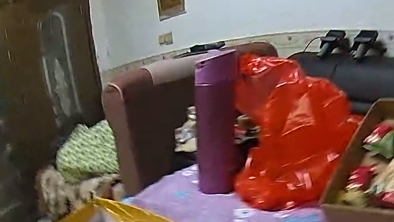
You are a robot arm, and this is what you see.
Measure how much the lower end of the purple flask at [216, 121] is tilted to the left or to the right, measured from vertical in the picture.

0 degrees

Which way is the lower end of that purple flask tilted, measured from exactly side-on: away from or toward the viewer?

away

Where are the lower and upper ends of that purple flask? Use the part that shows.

[217, 193] and [218, 50]

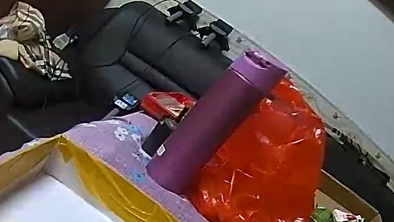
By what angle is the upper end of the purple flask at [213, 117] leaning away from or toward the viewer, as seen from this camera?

4 degrees toward

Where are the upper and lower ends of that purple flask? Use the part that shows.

[271, 54] and [159, 184]

